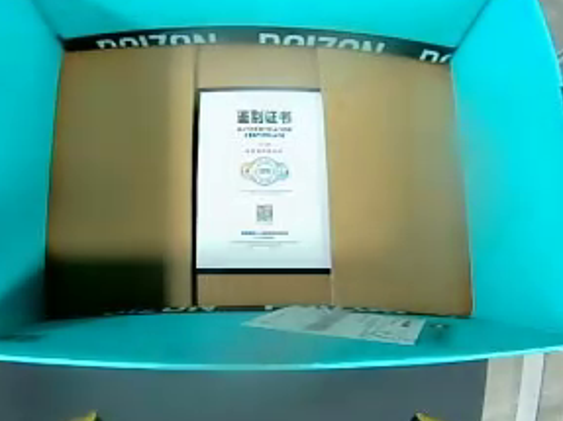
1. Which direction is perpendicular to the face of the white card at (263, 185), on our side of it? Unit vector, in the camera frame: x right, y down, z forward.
x=0.06, y=-0.15, z=-0.99
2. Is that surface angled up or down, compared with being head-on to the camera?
Up.
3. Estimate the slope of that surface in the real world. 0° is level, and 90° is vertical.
0°.
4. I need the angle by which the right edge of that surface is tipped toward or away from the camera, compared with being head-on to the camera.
Away by 1°.
